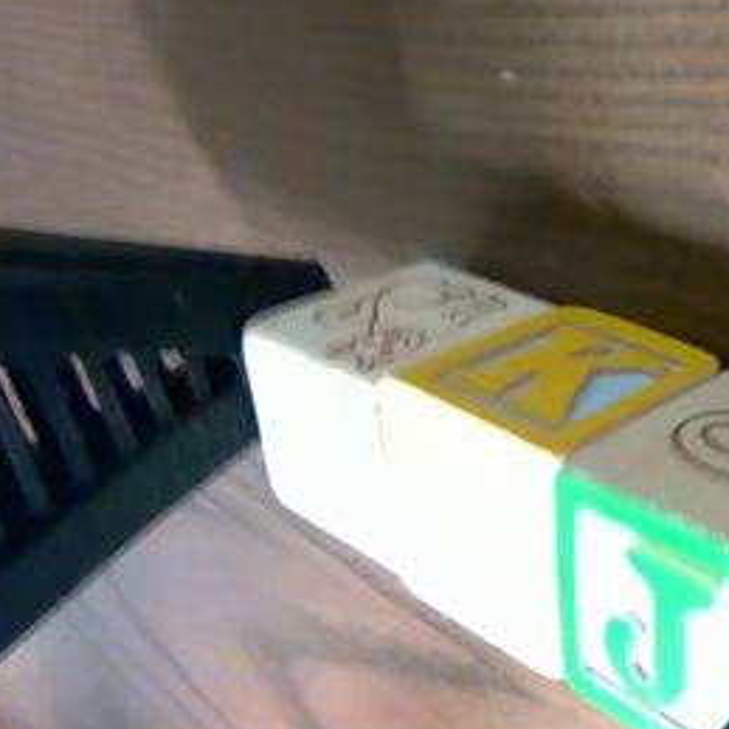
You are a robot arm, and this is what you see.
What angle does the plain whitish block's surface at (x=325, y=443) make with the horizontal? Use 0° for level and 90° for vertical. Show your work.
Normal (right, down, forward): [-0.81, 0.33, -0.48]
Up: [-0.86, 0.29, -0.43]
Result: 5°.
